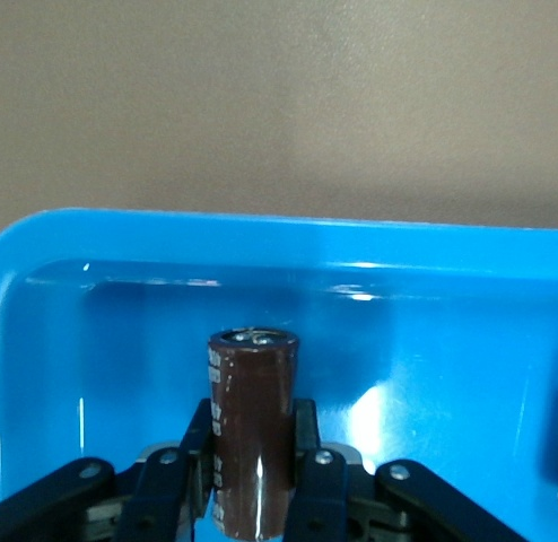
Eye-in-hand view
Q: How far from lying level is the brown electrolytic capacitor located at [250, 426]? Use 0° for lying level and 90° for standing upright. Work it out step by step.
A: Ends: upper [251, 328]; lower [248, 540]
Axis, lower to upper (right, down, forward): (0.02, -0.99, -0.11)
Up: (-0.01, 0.07, -1.00)
Result: 2 degrees
